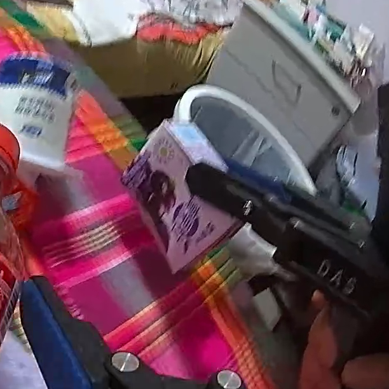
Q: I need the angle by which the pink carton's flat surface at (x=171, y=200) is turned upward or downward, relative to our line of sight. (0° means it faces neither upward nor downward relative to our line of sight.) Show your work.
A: Normal (right, down, forward): [-0.51, 0.02, -0.86]
Result: 2° down
